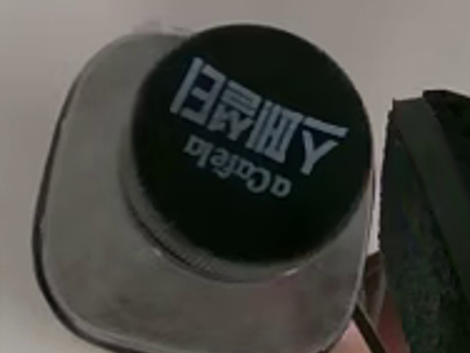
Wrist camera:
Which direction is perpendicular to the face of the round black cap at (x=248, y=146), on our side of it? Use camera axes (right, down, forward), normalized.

x=0.14, y=-0.13, z=-0.98

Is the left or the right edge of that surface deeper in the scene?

the right edge

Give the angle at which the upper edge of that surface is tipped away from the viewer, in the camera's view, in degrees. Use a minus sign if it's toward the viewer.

9

